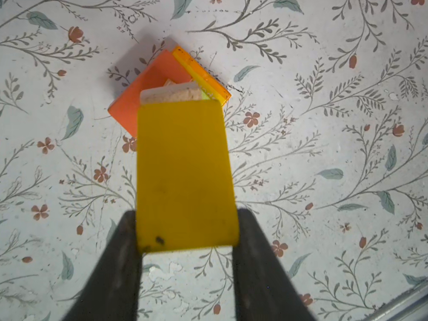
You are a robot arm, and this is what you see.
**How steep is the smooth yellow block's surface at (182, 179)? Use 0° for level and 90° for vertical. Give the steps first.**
Normal (right, down, forward): [0.04, -0.22, -0.97]
Up: [0.19, 0.43, -0.88]
Result: 39°

